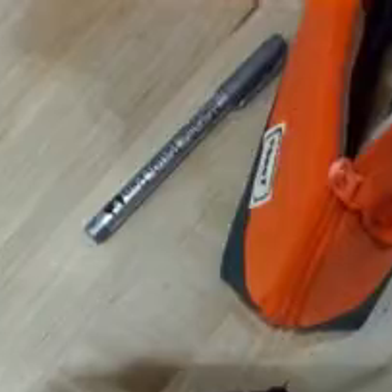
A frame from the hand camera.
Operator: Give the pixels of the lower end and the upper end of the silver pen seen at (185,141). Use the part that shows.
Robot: (89,238) and (285,41)
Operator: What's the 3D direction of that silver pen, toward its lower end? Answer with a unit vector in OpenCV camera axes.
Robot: x=-0.69, y=0.69, z=-0.21
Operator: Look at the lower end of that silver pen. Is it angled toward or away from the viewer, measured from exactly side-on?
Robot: toward
